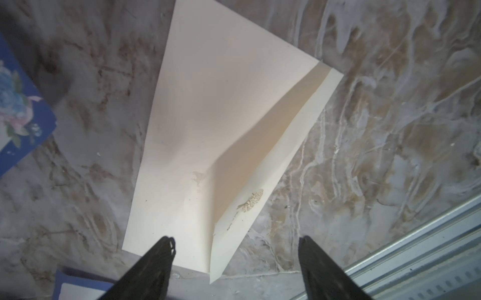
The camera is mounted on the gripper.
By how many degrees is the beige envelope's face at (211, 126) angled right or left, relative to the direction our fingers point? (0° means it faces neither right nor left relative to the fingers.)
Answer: 1 degree right
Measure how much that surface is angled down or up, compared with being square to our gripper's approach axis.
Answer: 2 degrees up
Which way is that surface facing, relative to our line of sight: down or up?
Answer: down
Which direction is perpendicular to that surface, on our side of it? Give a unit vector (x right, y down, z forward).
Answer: (0.03, 0.43, -0.90)
